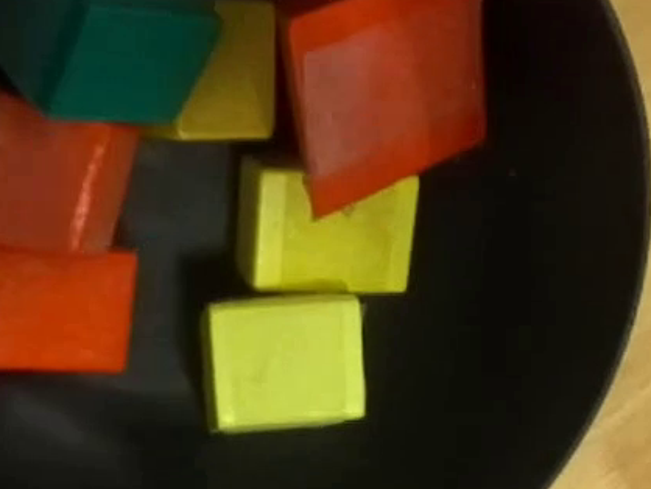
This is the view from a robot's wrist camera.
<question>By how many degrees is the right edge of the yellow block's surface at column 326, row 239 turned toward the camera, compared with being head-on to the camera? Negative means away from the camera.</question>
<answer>-21</answer>
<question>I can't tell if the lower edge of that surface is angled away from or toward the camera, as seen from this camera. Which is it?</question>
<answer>away from the camera</answer>
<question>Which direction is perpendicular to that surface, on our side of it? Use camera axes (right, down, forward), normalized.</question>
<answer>[0.34, 0.35, -0.88]</answer>
